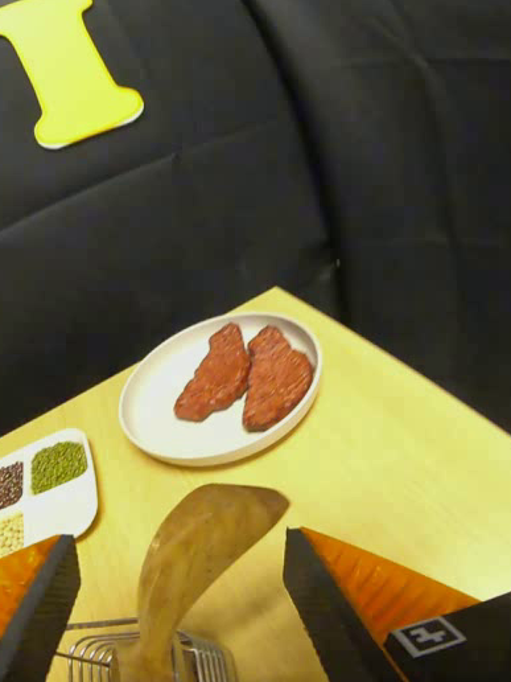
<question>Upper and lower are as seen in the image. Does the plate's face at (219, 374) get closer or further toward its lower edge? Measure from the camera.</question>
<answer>Closer</answer>
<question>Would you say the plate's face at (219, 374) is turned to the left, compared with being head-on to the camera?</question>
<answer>Yes</answer>
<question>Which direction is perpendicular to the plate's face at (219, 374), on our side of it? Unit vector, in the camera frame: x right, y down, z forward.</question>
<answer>[-0.38, -0.70, -0.61]</answer>
